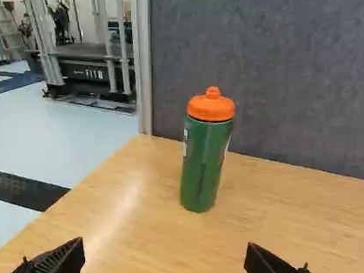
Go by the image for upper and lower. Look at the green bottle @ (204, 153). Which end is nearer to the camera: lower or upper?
Upper

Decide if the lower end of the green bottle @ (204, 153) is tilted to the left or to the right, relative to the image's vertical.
Left

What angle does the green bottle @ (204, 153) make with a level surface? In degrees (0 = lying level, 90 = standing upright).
89°

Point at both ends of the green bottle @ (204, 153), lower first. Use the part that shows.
(195, 211) and (215, 87)

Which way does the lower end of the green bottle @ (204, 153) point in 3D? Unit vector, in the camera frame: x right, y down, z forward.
[-0.06, 0.92, 0.39]

